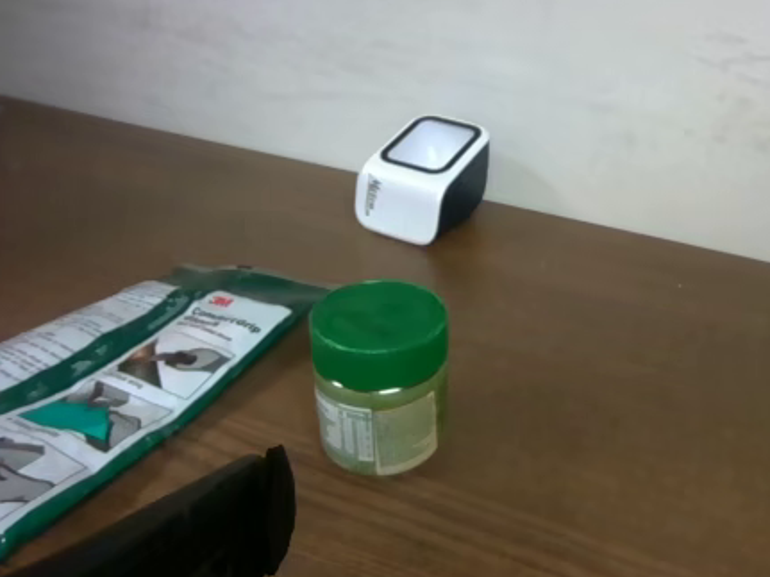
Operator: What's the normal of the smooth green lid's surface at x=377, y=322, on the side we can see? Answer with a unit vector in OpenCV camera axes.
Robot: (-0.03, -0.83, -0.55)
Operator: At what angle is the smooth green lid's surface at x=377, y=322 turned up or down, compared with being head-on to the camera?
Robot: 53 degrees up
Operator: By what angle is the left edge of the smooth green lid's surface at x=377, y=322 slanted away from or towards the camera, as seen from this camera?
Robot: 4 degrees away
